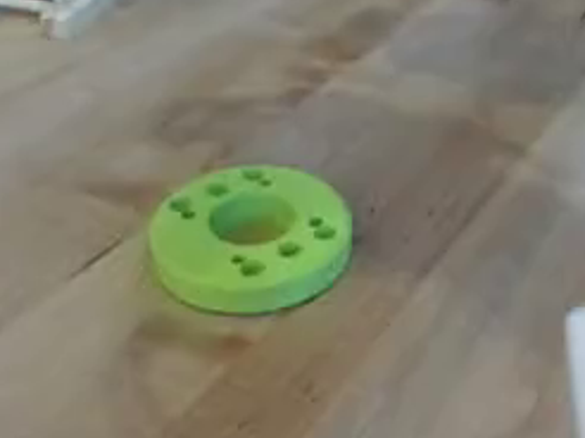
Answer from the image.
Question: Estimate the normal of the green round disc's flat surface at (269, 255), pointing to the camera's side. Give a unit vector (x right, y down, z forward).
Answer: x=-0.06, y=-0.76, z=-0.64

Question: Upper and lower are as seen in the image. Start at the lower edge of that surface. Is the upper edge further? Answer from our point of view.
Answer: Yes

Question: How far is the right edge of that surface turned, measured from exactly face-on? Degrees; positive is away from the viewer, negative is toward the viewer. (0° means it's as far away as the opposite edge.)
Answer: -7

